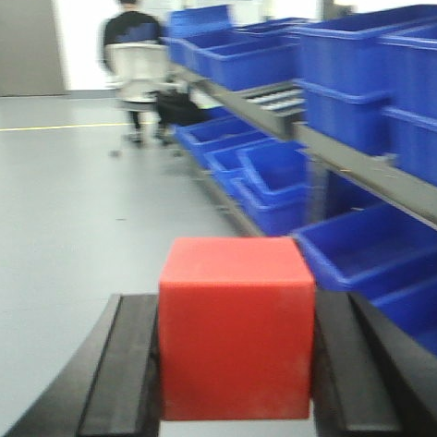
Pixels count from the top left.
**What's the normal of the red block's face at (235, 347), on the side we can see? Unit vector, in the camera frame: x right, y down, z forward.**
x=0.00, y=0.39, z=-0.92

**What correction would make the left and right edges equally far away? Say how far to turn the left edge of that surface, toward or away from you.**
Turn it away from me by 2 degrees.

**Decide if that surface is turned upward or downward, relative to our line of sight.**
Down.

